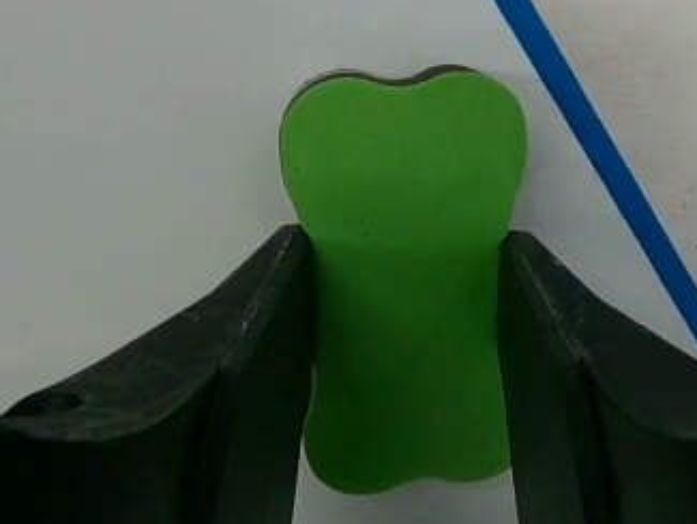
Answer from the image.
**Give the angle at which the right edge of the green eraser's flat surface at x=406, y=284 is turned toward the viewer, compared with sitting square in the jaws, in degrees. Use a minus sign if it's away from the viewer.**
-3

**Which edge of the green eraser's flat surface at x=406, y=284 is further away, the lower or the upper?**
lower

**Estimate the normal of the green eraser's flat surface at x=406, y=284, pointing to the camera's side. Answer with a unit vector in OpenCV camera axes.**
[-0.02, 0.29, -0.96]

